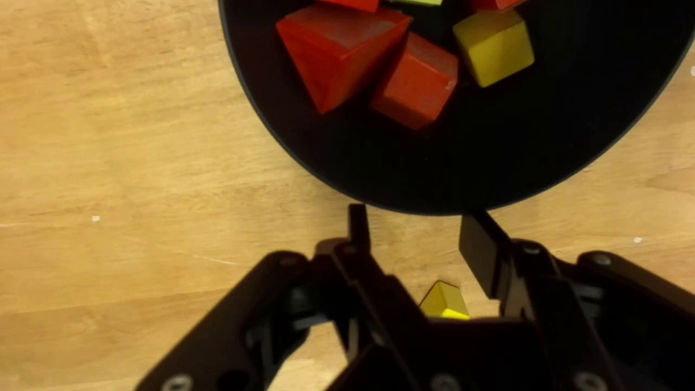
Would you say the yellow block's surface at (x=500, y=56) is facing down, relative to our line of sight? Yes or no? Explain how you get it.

Normal (right, down, forward): x=0.03, y=0.46, z=-0.89
Result: Yes

